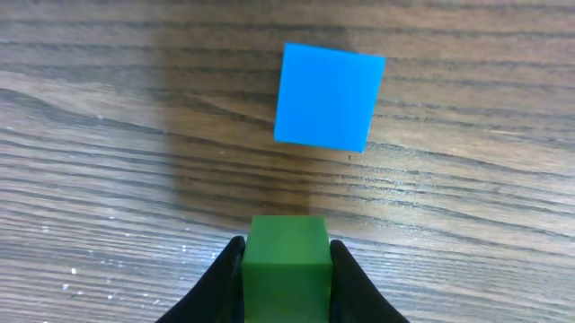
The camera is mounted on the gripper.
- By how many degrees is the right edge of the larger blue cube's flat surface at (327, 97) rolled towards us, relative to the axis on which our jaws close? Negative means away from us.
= 3
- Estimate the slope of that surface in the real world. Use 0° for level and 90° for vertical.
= 2 degrees.
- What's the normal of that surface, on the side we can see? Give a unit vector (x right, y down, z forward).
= (-0.06, 0.32, -0.95)
